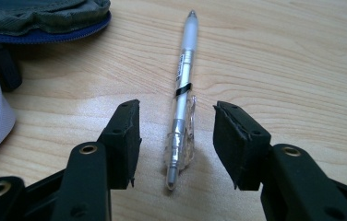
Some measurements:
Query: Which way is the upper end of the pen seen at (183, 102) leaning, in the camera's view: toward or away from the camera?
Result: Away
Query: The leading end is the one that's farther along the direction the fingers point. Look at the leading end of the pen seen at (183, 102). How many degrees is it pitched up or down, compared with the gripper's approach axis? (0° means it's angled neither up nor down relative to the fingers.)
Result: 43 degrees up
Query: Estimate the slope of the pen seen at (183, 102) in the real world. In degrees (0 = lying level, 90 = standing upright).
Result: 1 degree
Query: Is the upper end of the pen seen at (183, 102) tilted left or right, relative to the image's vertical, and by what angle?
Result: 5 degrees right
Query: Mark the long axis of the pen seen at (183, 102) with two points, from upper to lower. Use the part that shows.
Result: (190, 10) and (175, 190)
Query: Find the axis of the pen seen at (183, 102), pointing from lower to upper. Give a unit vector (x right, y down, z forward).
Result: (0.10, -0.86, 0.50)
